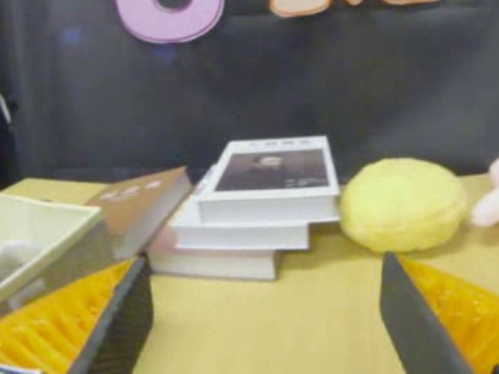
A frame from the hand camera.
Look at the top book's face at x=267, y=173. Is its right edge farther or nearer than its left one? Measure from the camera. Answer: Nearer
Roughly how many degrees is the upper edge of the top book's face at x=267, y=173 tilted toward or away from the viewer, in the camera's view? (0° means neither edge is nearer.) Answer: 69 degrees away from the viewer
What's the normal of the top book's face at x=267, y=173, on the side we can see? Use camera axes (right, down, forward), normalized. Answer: x=-0.12, y=-0.91, z=-0.39
